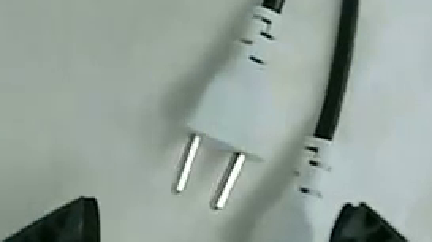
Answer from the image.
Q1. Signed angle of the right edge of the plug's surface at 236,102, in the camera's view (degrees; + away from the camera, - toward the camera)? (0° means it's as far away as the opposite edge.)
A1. 4

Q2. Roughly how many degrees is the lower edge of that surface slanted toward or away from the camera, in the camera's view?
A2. Toward the camera by 2 degrees.

